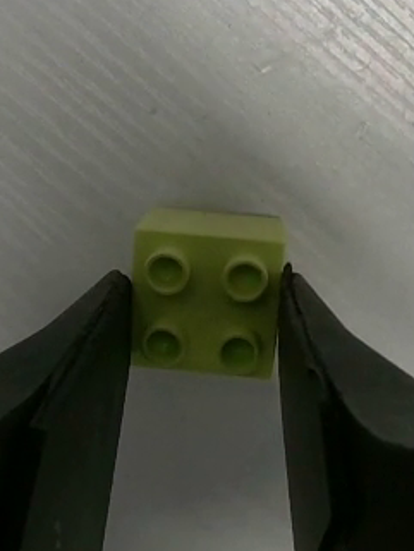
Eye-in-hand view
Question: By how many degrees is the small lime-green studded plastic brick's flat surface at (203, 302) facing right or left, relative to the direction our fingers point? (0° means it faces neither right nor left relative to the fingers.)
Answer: 0 degrees.

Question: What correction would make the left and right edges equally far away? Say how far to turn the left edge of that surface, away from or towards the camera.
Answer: Turn it towards the camera by 3 degrees.

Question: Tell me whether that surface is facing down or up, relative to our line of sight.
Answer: Down.

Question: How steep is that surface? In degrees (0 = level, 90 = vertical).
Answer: 1 degree.

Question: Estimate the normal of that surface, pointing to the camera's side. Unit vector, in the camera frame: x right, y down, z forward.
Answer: [-0.05, 0.32, -0.94]

